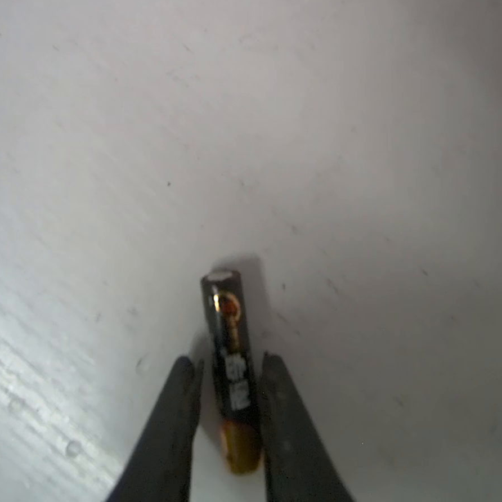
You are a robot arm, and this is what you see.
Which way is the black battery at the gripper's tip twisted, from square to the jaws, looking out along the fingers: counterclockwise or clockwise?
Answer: Counterclockwise.
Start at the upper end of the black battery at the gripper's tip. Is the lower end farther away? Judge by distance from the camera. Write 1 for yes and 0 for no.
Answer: 1
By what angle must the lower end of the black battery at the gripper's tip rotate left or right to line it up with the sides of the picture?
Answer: Turn it left by 7 degrees.
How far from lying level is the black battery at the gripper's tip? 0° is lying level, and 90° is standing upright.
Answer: 1 degree.
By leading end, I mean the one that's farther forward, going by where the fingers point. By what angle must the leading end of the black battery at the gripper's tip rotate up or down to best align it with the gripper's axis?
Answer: Turn it down by 64 degrees.
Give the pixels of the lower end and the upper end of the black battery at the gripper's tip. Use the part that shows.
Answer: (246, 473) and (220, 269)
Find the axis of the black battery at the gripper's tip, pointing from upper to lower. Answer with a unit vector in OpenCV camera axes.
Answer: x=0.13, y=0.96, z=0.24
